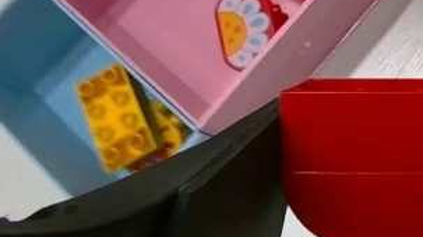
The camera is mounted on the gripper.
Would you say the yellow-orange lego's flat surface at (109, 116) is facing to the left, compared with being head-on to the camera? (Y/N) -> Y
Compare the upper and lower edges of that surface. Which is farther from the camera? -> Upper.
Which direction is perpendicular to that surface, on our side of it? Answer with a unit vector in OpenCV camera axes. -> (-0.40, -0.21, -0.89)
